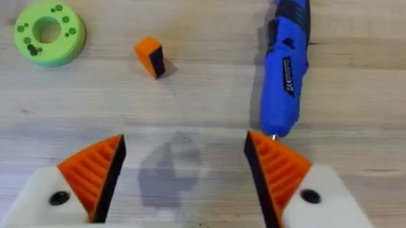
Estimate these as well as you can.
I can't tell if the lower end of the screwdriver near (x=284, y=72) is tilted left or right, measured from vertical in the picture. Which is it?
Left.
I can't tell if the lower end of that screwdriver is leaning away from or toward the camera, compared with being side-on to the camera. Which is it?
Toward.
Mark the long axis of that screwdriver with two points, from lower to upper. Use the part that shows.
(x=275, y=137) and (x=294, y=0)
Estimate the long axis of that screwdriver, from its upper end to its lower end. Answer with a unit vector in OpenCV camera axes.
(-0.17, 0.97, -0.19)
